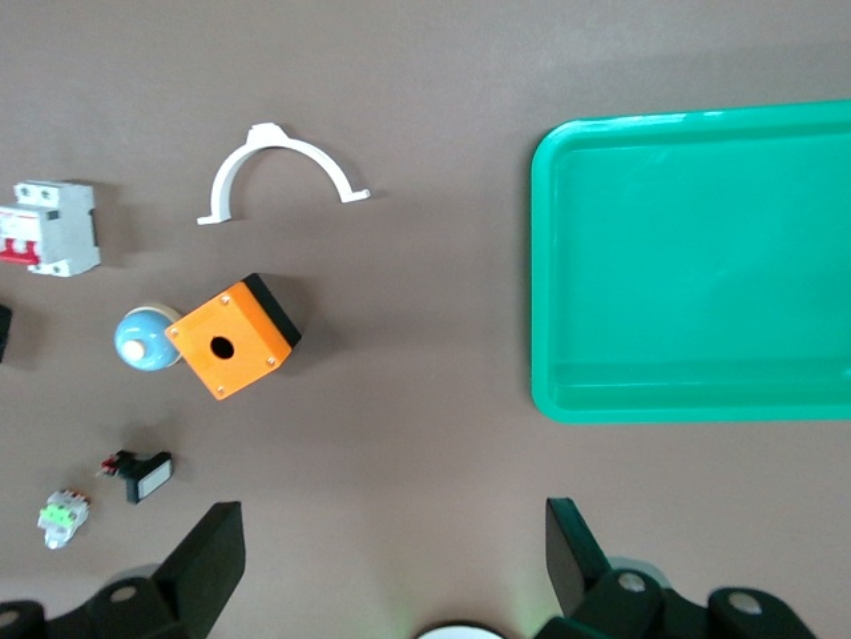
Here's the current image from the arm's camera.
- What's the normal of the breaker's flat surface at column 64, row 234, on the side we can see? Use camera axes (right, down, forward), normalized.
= (0.99, 0.13, -0.05)
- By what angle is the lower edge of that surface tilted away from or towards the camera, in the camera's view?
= Away by 8°
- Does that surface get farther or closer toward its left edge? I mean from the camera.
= Closer
